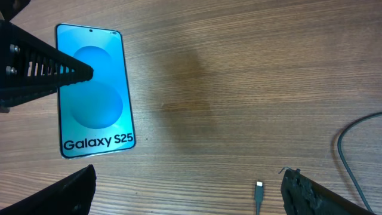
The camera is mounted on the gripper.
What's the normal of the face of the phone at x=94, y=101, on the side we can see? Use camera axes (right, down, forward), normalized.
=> (0.40, -0.27, -0.87)
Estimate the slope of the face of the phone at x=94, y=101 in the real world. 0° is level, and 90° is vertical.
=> 40 degrees
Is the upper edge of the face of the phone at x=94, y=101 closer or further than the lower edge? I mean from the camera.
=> further
